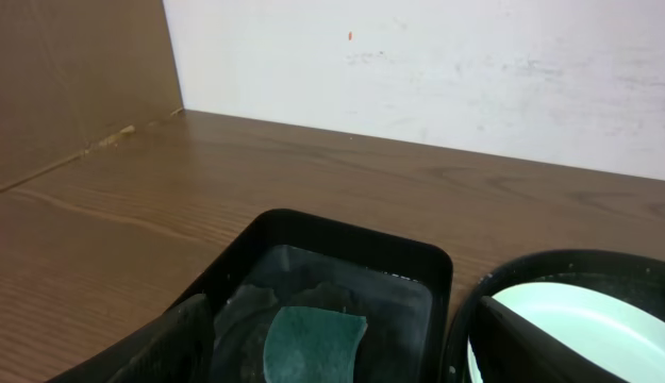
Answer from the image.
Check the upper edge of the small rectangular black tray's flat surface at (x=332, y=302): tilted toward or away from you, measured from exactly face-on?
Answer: away
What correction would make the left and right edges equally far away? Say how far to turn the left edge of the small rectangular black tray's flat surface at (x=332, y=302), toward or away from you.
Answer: turn it 2 degrees away from me
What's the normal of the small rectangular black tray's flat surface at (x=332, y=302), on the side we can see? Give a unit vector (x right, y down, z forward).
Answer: [0.03, -0.85, -0.53]
